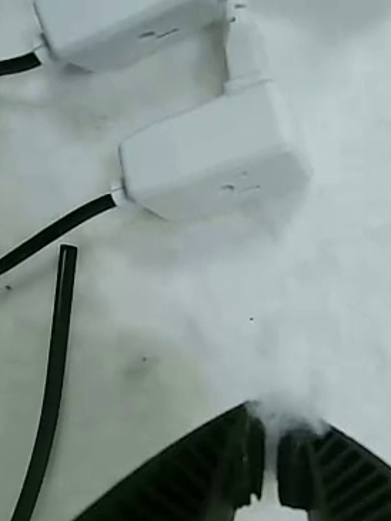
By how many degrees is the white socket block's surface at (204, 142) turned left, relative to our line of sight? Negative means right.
20

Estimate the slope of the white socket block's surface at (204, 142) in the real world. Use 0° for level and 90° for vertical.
3 degrees

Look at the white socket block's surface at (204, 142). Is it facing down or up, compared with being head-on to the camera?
up

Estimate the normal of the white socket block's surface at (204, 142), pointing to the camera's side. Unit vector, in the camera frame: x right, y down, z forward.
[-0.34, -0.17, -0.92]

